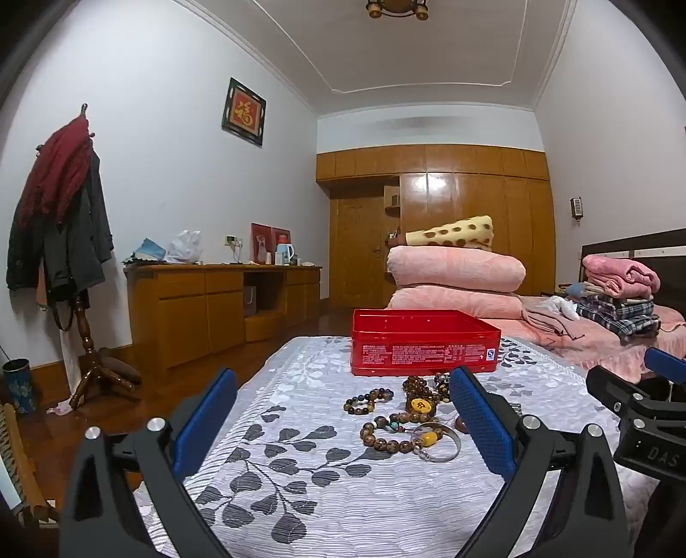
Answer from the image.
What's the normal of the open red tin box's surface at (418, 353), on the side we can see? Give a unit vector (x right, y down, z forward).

(-0.06, 0.02, -1.00)

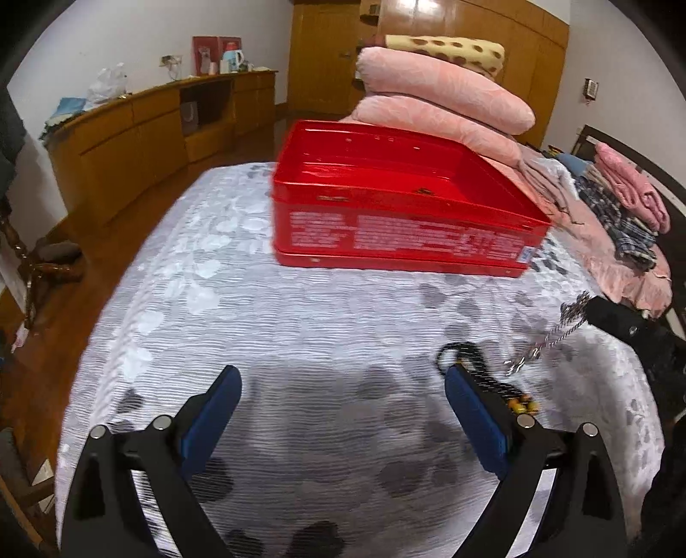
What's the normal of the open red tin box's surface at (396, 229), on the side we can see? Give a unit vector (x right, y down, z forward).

(0.06, 0.70, -0.71)

